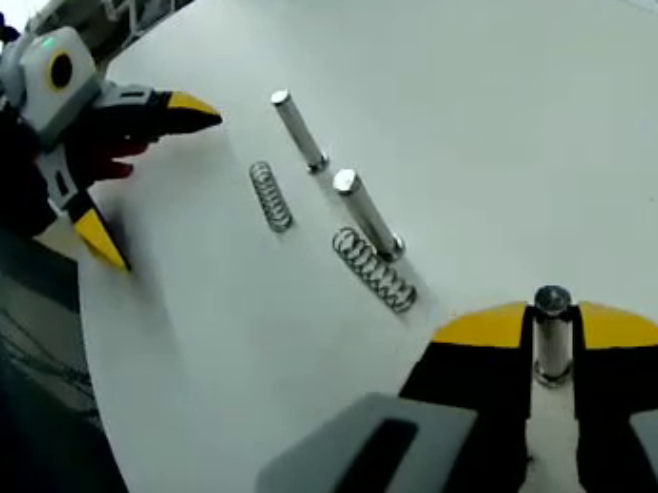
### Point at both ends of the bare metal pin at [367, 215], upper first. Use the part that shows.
[339, 171] and [397, 259]

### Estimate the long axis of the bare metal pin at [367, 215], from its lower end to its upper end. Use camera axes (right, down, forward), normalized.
[-0.44, -0.48, -0.76]

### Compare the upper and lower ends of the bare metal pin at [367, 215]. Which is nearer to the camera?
Upper.

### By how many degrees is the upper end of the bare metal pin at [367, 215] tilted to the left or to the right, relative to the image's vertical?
Left by 33°.

